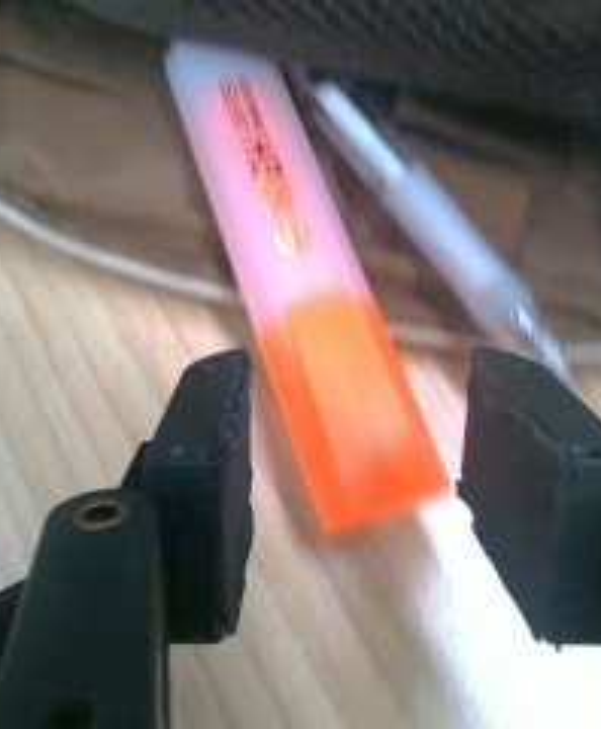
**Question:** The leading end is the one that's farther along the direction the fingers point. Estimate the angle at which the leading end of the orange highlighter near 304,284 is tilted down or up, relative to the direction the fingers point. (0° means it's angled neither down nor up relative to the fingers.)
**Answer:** 52 degrees up

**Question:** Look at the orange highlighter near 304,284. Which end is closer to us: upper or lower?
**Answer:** Lower

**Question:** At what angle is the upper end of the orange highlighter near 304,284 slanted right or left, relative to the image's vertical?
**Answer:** 20 degrees left

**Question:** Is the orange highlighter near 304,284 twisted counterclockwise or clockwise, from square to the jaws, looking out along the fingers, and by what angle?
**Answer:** 23 degrees counterclockwise

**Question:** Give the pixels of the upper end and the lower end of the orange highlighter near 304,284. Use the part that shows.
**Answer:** 212,31 and 389,519

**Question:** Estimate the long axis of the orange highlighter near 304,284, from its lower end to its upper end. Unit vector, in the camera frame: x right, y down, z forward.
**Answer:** (-0.31, -0.90, 0.32)

